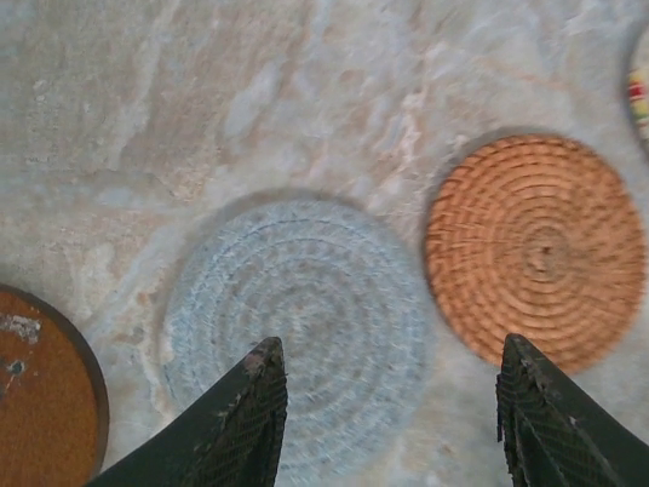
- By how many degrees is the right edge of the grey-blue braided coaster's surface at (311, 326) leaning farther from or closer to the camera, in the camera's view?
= Farther by 3 degrees.
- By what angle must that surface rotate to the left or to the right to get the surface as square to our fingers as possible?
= Turn it left by 15 degrees.
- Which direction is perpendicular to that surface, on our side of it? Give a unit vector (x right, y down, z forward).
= x=0.08, y=-0.04, z=-1.00
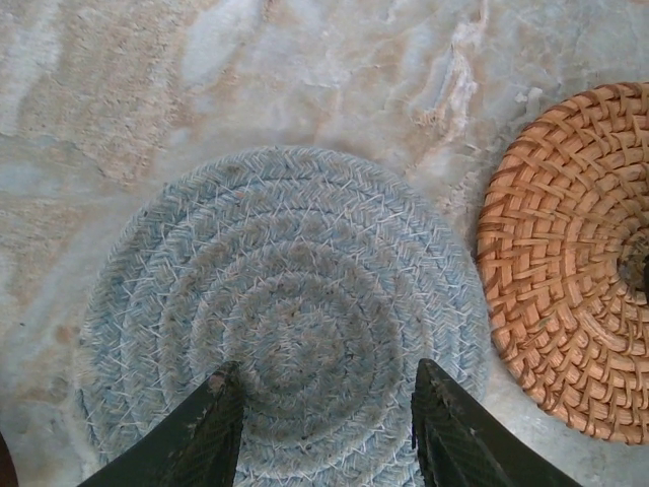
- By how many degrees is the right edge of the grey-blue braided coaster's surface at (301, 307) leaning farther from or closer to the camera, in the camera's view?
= Farther by 6 degrees.
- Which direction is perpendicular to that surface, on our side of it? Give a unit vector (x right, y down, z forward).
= x=0.15, y=-0.02, z=-0.99
